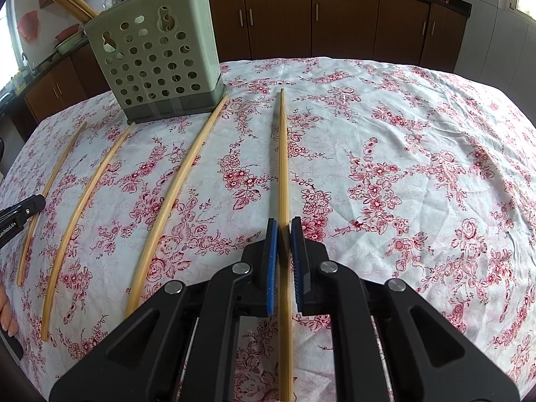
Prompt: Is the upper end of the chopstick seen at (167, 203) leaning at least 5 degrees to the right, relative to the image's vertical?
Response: yep

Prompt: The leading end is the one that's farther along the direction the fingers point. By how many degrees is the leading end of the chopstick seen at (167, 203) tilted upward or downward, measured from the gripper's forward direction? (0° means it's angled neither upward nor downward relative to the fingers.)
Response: 36 degrees upward

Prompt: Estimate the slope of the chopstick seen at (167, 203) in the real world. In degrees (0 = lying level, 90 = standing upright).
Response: 1 degree

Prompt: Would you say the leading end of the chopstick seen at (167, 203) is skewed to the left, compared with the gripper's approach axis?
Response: nope

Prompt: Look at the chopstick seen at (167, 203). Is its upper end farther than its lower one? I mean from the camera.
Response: yep

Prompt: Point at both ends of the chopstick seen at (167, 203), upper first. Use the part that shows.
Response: (227, 94) and (128, 318)

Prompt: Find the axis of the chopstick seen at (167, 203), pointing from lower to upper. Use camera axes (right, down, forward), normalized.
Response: [0.18, -0.85, 0.50]

